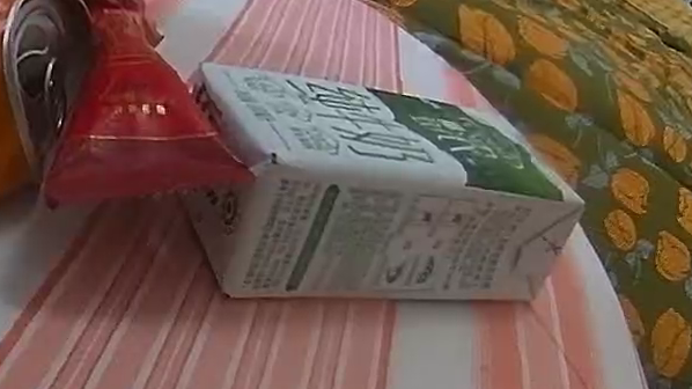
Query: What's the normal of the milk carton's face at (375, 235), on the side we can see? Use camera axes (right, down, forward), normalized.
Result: x=0.46, y=0.57, z=-0.68
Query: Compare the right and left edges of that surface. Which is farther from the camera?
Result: The right edge.
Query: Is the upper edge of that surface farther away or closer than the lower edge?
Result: Closer.
